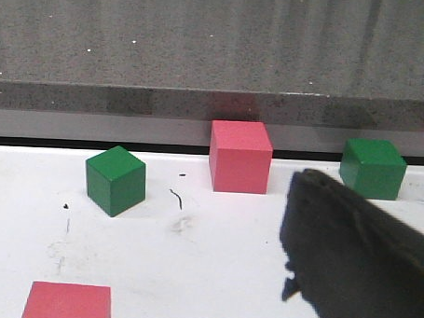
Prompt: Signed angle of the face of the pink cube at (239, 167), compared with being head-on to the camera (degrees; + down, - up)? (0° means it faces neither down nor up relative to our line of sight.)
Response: 37

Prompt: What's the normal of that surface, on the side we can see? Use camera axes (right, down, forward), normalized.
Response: [0.06, 0.59, -0.81]

